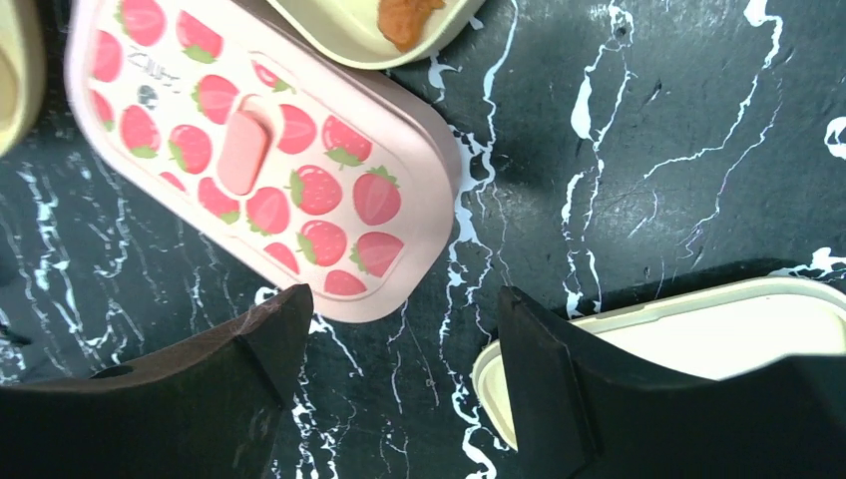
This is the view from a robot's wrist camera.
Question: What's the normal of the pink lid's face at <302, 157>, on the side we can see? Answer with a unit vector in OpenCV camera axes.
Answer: [-0.27, 0.37, -0.89]

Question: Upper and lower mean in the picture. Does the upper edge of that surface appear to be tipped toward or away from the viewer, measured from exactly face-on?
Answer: Toward.

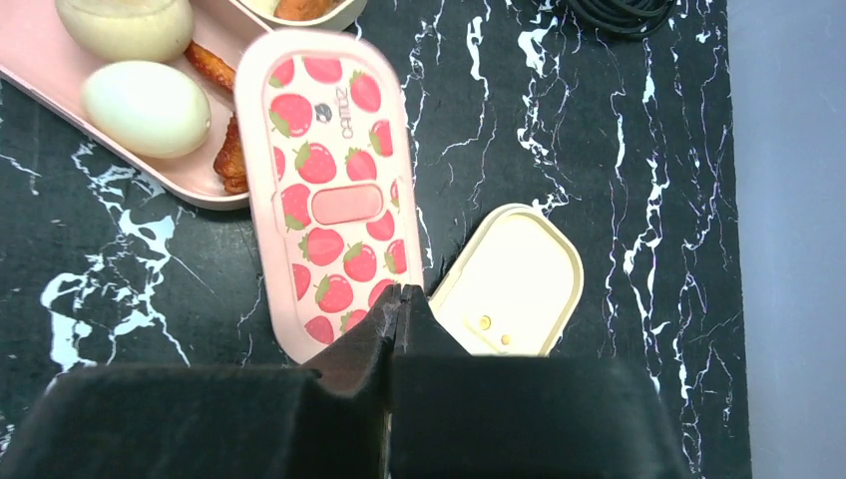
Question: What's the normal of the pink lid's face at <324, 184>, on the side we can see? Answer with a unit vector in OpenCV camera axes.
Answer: [0.45, 0.05, -0.89]

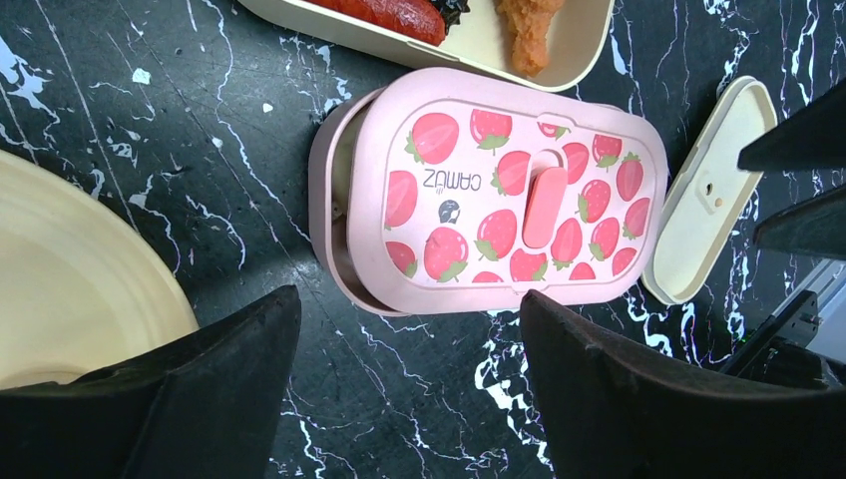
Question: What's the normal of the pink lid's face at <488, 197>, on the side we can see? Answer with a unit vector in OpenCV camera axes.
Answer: [0.45, 0.17, -0.88]

